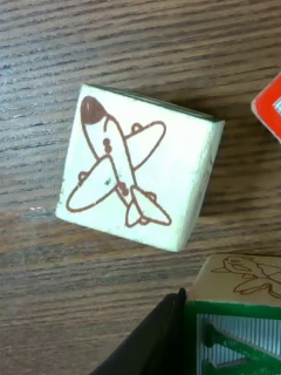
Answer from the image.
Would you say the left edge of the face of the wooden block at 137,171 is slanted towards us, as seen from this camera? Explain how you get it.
Normal (right, down, forward): (-0.29, 0.19, -0.94)
Result: No
